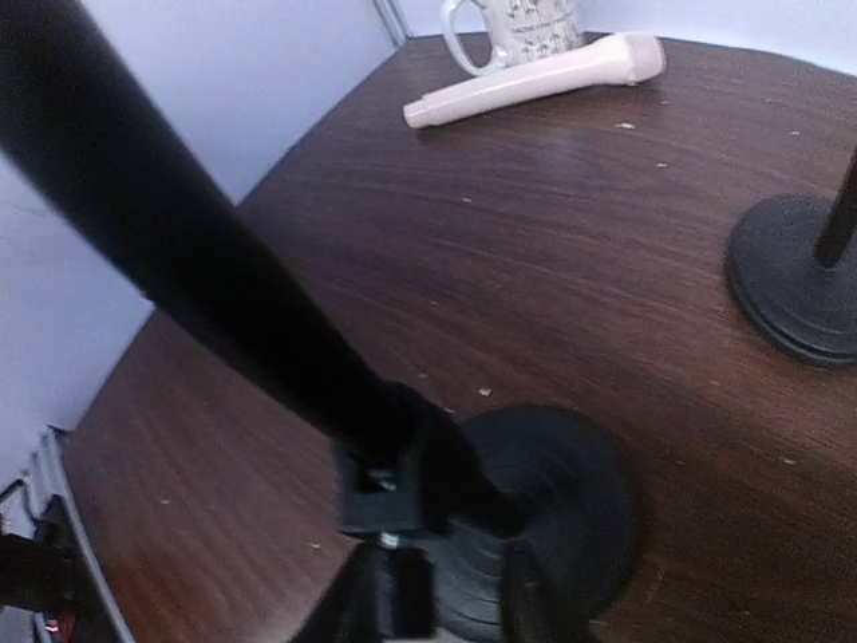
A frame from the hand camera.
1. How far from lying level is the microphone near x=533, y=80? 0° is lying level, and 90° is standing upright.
4 degrees.
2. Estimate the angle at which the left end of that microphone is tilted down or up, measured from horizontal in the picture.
Down by 15 degrees.
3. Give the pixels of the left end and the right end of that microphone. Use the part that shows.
x=405, y=120 and x=663, y=51
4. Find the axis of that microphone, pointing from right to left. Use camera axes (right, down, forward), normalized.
(-0.91, 0.17, 0.39)
